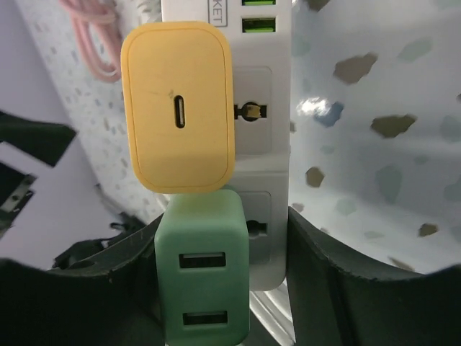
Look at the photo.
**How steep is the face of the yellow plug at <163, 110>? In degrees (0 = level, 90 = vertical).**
57 degrees

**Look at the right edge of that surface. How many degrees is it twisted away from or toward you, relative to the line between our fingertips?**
6 degrees away from me

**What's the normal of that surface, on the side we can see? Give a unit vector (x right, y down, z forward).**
[0.07, 0.23, -0.97]

